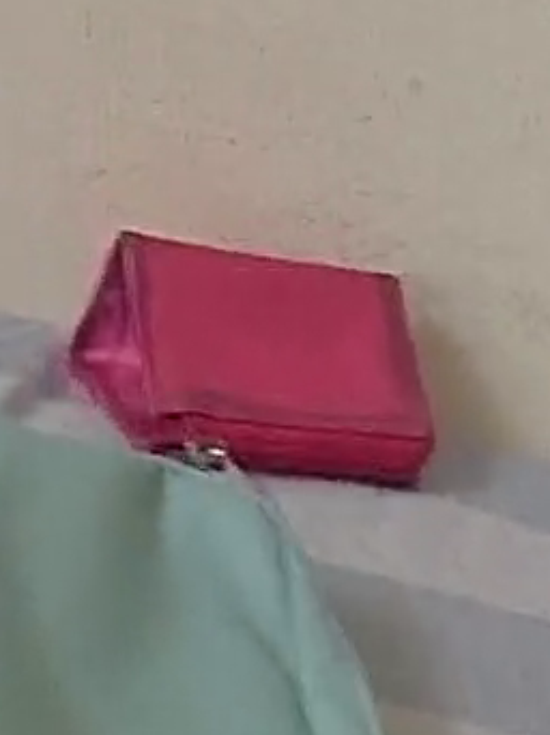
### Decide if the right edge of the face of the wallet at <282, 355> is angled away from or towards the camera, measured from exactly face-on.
Away

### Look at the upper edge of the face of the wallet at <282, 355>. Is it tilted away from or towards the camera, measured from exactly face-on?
Away

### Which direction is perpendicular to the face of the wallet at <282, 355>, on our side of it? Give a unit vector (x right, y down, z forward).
[0.44, -0.56, -0.70]

